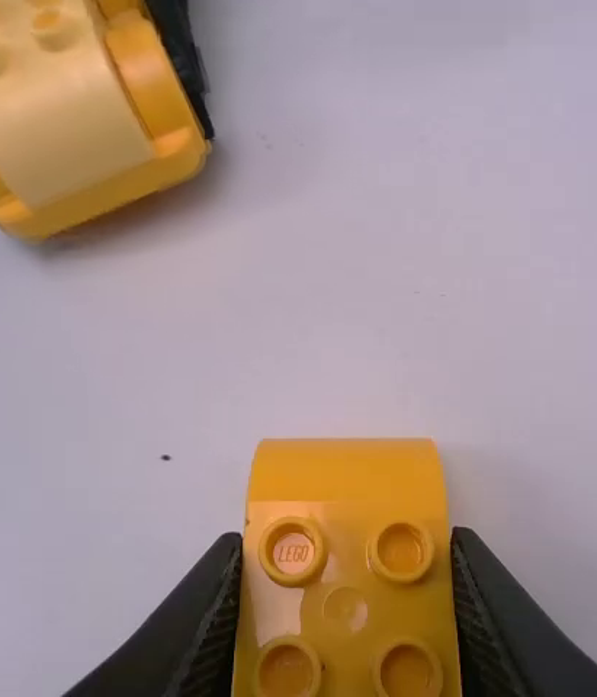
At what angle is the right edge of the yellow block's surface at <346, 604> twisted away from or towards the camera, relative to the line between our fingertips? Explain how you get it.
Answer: Normal (right, down, forward): x=-0.10, y=-0.44, z=-0.89
Line between the fingertips: x=1.00, y=-0.01, z=-0.09
Result: towards by 1°
